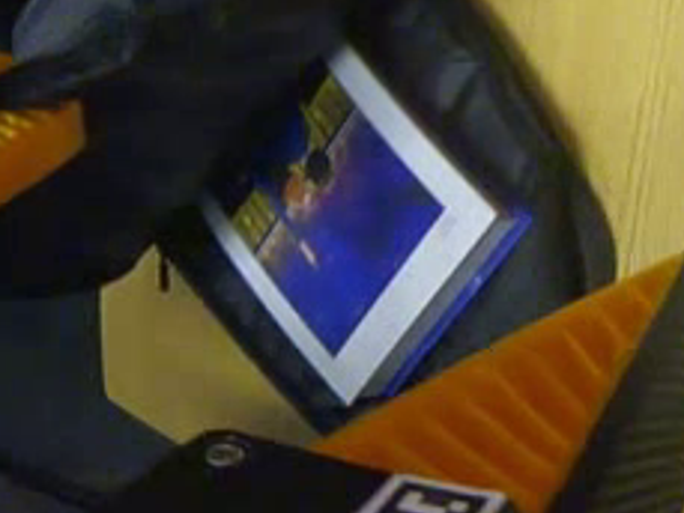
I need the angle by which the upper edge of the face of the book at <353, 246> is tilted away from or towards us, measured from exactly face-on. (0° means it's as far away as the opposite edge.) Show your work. Normal (right, down, forward): (-0.72, 0.08, -0.69)
Result: Towards us by 6°
